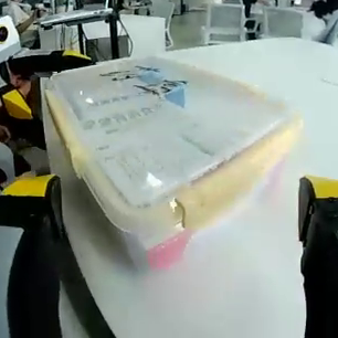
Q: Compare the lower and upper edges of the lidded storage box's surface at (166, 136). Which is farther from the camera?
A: the upper edge
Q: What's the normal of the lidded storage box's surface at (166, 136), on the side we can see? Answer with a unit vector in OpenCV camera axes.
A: [-0.01, -0.73, -0.68]
